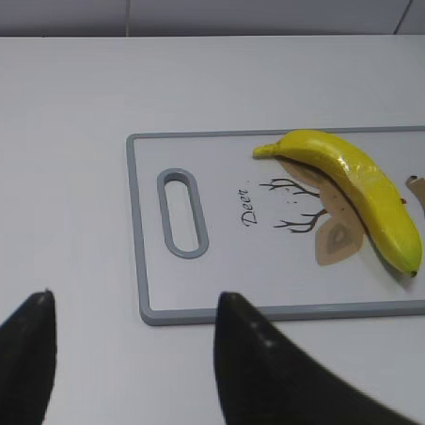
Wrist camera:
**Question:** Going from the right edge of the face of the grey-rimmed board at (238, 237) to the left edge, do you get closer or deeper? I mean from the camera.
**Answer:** Closer

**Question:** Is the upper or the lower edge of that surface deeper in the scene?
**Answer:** Upper

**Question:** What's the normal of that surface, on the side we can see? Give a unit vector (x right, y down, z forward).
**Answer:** (0.13, -0.64, -0.75)

